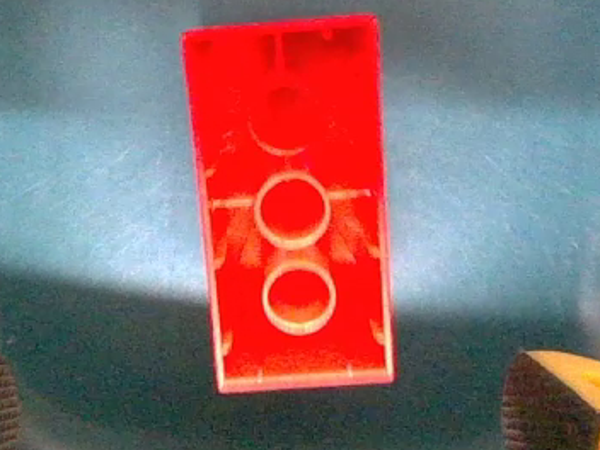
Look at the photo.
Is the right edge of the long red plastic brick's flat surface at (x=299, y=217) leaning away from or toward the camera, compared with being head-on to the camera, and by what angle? Away from the camera by 4°
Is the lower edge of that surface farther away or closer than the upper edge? Farther away
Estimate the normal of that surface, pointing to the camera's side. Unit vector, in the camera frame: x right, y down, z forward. [0.07, 0.29, -0.95]
